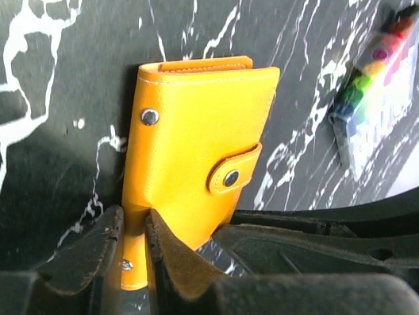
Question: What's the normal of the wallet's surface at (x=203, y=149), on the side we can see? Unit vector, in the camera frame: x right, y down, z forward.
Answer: x=0.69, y=0.47, z=-0.55

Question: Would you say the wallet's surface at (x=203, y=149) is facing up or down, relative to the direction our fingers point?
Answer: Up.

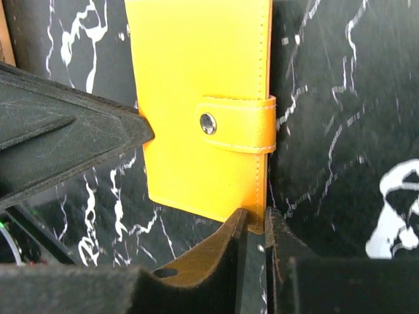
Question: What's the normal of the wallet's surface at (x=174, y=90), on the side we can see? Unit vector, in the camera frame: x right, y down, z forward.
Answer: x=-0.66, y=0.29, z=-0.69

